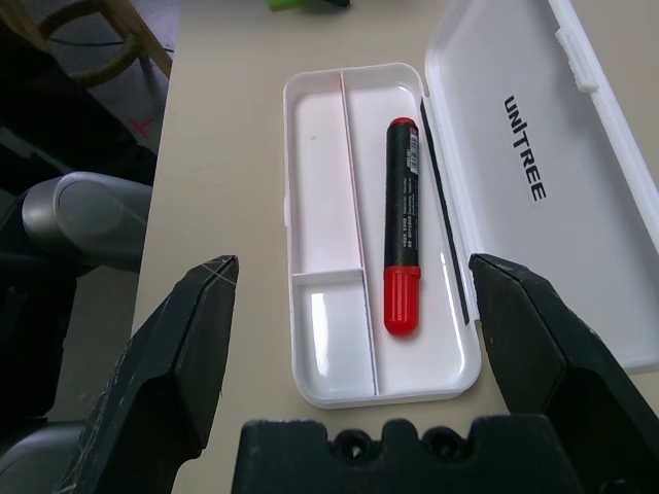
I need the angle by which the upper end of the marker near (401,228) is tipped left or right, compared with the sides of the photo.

0 degrees.

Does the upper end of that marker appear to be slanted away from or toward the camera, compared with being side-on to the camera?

Away from the camera.

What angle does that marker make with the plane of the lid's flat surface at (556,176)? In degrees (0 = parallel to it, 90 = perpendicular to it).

6 degrees.

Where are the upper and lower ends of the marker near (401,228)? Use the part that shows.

(402,117) and (400,336)

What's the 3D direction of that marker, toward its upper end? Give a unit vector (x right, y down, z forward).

[0.07, -0.93, 0.37]

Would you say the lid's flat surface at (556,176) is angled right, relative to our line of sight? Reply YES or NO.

NO

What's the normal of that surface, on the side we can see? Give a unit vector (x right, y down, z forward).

[-0.97, -0.06, -0.25]

